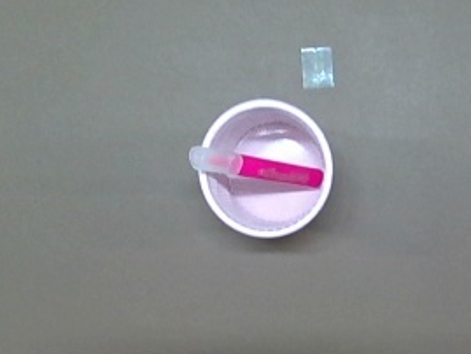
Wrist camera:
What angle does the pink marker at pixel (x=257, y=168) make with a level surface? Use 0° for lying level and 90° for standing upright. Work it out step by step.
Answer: Ends: right (x=323, y=178); left (x=189, y=157)
Axis, left to right (right, down, forward): [0.75, 0.09, 0.66]
Up: [-0.12, -0.02, -0.99]
Result: 48°
